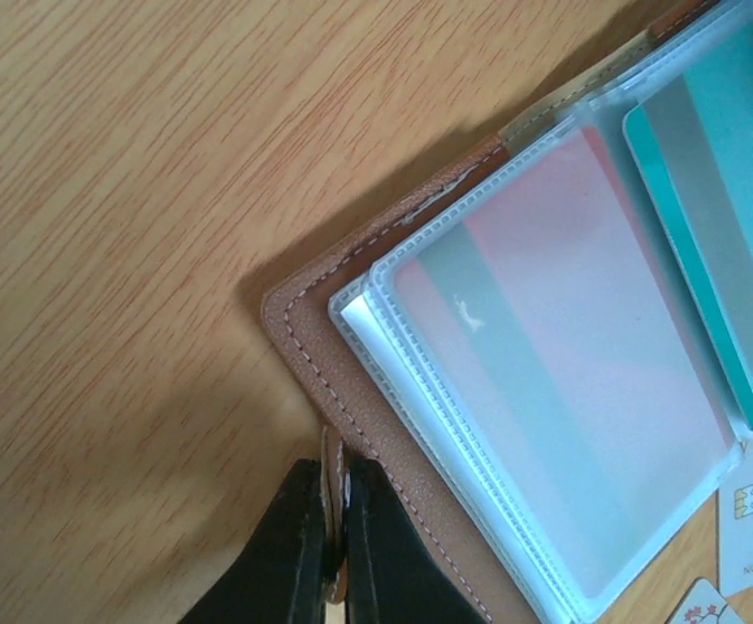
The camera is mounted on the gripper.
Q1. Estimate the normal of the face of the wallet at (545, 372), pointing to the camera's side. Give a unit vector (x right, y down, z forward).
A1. (0.40, 0.10, -0.91)

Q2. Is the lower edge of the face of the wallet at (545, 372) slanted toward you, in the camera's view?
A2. no

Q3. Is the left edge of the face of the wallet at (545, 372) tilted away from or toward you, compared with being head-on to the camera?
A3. toward

